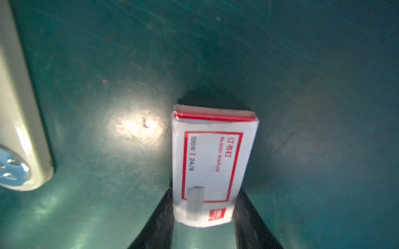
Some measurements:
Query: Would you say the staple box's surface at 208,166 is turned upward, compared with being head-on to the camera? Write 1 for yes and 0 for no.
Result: 0
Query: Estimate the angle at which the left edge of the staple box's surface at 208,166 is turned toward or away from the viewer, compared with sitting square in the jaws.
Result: 3° toward the viewer
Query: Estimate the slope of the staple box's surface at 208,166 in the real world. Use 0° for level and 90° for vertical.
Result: 6°
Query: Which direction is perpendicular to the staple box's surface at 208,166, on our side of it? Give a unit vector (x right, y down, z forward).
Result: (0.05, 0.42, -0.91)
